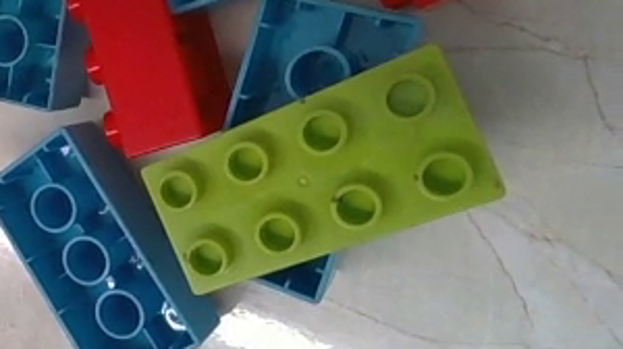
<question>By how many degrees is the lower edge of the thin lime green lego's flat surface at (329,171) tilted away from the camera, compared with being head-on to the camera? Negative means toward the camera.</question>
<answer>7</answer>
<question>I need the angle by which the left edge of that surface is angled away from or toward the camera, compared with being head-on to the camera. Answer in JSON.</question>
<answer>{"direction": "away", "degrees": 8}</answer>
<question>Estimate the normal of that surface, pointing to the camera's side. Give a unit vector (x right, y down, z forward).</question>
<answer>x=-0.16, y=0.12, z=-0.98</answer>
